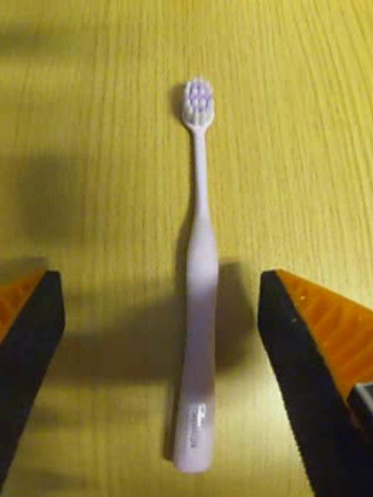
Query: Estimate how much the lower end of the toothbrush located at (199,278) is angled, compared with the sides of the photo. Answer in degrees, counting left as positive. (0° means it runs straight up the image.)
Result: 1
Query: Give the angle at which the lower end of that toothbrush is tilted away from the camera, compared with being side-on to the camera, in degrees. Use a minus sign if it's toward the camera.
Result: -3
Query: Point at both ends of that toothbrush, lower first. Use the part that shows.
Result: (193,473) and (199,77)
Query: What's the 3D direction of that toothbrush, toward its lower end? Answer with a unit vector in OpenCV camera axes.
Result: x=-0.01, y=0.99, z=-0.11
